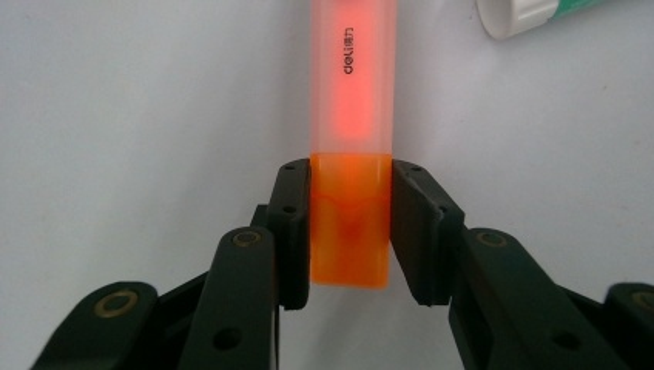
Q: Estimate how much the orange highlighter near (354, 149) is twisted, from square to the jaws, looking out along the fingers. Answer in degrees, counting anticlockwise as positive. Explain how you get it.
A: Ends: upper (357, 0); lower (350, 286)
Axis, lower to upper (right, down, forward): x=0.01, y=-0.99, z=-0.15
Fingers: x=0.00, y=-0.30, z=0.95
Result: -1
